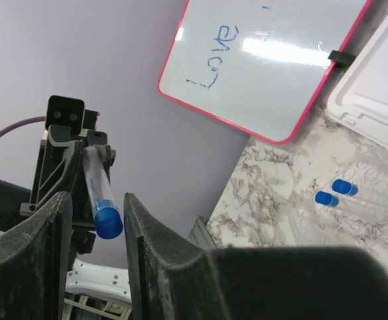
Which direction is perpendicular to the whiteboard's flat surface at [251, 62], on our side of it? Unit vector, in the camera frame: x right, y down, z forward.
x=-0.48, y=0.05, z=-0.88

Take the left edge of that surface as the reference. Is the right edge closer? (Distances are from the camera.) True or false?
True.

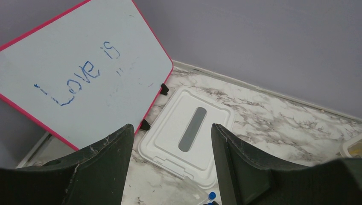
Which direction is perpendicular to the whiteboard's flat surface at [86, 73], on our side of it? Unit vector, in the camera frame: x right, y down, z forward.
x=0.81, y=-0.14, z=-0.56

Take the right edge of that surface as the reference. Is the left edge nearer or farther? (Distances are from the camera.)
Nearer.

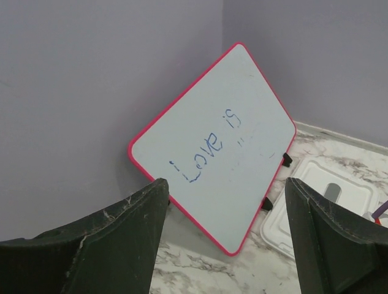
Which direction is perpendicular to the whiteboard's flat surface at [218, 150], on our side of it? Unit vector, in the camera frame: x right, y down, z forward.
x=0.58, y=-0.18, z=-0.79

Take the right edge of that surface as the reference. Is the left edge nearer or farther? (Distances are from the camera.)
Nearer.

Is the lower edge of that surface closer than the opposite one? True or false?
True.

